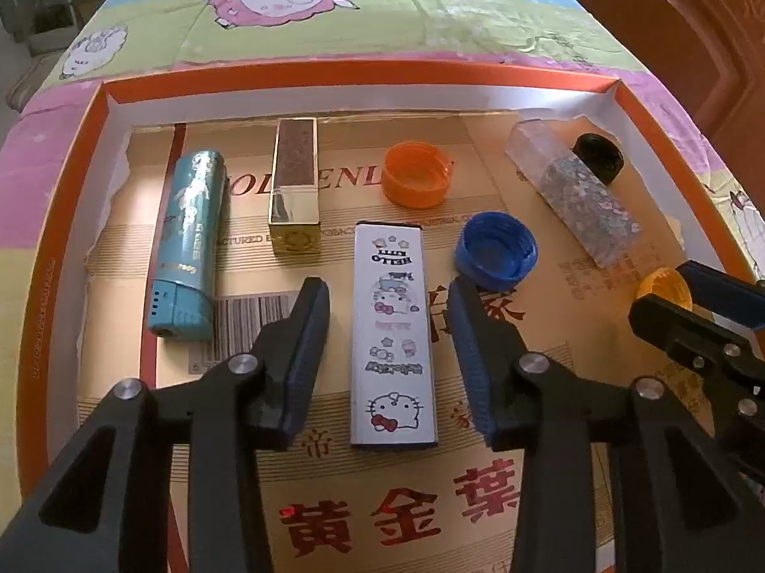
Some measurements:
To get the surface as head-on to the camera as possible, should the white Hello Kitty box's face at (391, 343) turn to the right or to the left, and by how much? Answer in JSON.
{"turn": "left", "degrees": 10}
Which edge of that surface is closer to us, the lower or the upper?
The lower edge.
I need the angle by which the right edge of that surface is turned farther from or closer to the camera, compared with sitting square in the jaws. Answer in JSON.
{"direction": "farther", "degrees": 8}
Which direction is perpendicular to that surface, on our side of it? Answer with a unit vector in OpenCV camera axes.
(0.14, -0.45, -0.88)
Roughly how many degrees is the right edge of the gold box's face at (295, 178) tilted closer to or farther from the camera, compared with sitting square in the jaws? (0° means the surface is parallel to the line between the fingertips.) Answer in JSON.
{"direction": "farther", "degrees": 8}
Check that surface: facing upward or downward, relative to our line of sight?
Up.
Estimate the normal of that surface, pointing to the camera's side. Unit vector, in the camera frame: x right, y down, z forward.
(0.12, -0.47, -0.88)
